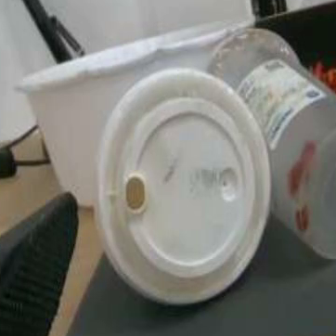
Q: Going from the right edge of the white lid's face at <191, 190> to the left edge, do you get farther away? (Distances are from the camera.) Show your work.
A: Normal (right, down, forward): [0.13, -0.03, -0.99]
Result: No.
